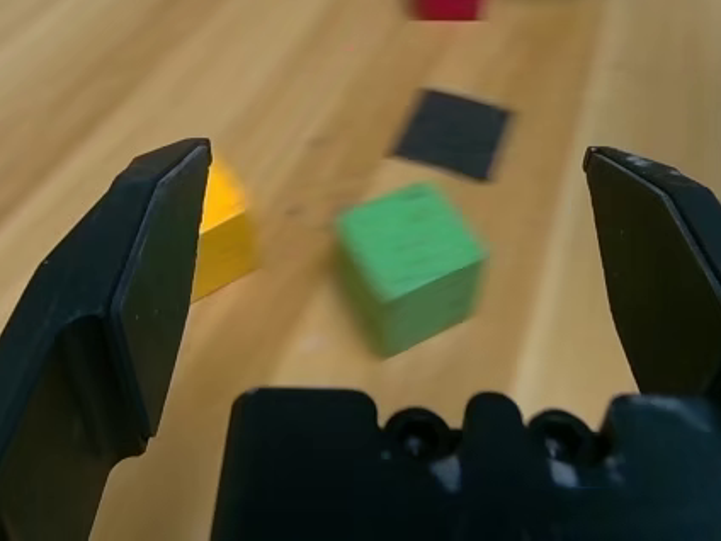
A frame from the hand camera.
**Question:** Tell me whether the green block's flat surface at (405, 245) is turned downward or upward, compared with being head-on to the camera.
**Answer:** upward

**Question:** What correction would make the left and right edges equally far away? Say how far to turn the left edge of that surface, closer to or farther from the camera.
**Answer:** turn it farther from the camera by 5 degrees

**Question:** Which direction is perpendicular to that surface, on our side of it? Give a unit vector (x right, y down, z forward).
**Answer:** [0.03, -0.59, -0.80]

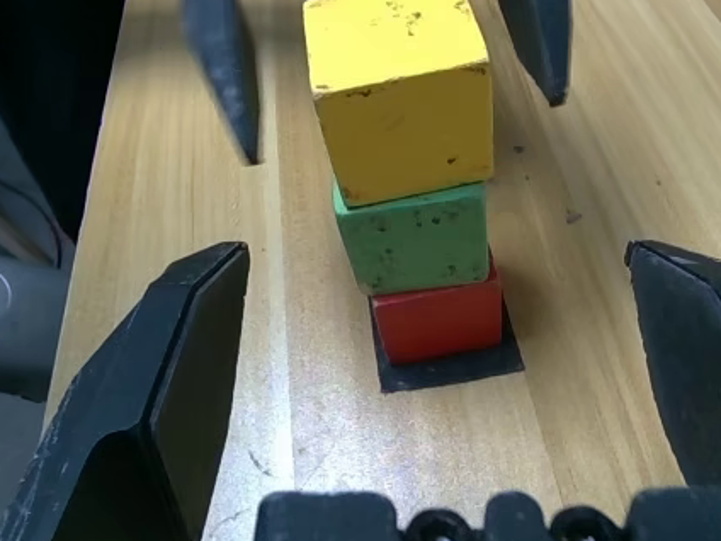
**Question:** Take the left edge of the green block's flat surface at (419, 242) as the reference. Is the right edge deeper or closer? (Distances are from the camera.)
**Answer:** deeper

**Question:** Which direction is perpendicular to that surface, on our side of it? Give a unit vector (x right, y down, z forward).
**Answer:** [0.08, 0.80, -0.59]

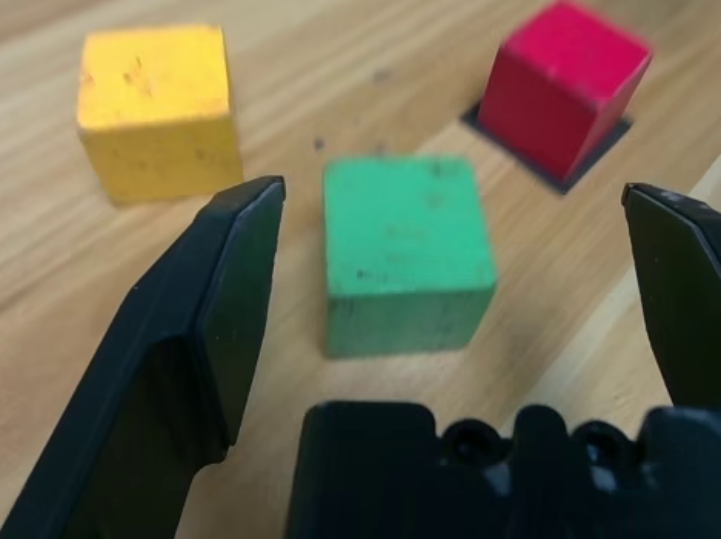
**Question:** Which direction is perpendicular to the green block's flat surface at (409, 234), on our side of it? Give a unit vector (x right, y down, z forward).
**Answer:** [0.05, -0.50, -0.86]

